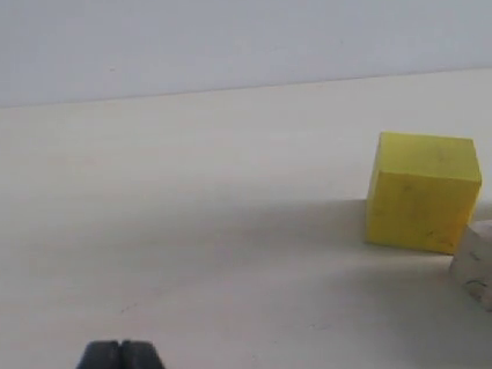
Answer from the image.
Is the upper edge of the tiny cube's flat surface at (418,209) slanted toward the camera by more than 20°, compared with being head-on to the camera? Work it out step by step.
Normal (right, down, forward): x=-0.20, y=0.52, z=-0.83
Result: Yes.

